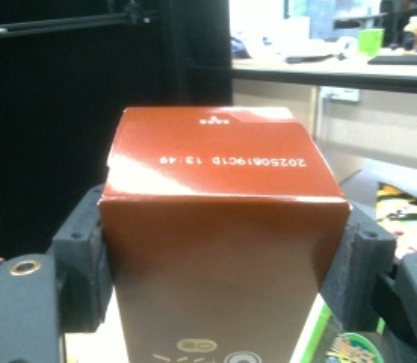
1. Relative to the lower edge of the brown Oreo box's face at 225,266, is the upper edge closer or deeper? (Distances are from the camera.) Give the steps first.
Normal (right, down, forward): (0.07, 0.52, -0.85)
Result: closer
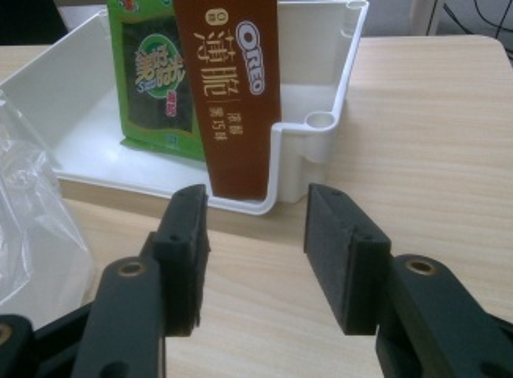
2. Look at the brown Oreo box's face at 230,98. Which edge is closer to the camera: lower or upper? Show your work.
Normal (right, down, forward): (-0.10, 0.65, -0.76)
Result: the upper edge
